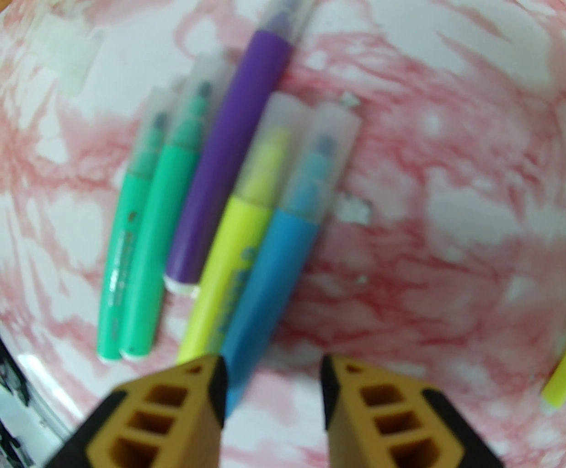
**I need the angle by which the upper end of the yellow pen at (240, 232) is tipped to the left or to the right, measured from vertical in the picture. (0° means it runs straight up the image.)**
20° right

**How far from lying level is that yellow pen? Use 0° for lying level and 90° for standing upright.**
2°

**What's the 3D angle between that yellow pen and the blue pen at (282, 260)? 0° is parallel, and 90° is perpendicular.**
1°

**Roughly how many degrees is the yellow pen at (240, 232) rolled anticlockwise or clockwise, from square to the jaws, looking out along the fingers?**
23° clockwise

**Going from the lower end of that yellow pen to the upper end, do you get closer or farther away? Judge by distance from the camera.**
Closer

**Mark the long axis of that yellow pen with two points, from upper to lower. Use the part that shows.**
(293, 96) and (193, 367)

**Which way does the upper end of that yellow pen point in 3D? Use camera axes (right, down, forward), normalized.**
(0.36, -0.92, -0.17)

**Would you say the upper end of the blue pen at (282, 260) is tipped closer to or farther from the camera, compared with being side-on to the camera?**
Closer

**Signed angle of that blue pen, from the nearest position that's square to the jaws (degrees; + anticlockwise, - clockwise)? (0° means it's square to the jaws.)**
-23

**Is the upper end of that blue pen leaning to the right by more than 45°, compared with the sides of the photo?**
No

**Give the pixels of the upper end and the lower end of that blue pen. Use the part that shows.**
(343, 105) and (217, 409)

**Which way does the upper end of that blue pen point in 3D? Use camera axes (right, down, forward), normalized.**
(0.37, -0.92, -0.16)

